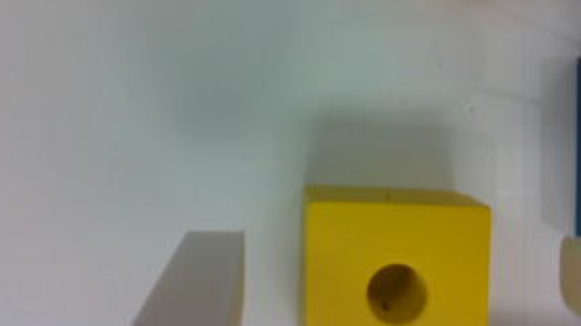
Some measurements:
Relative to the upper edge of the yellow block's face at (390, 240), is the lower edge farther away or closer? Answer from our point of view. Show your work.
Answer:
Normal (right, down, forward): [0.02, 0.12, -0.99]
Result: Farther away
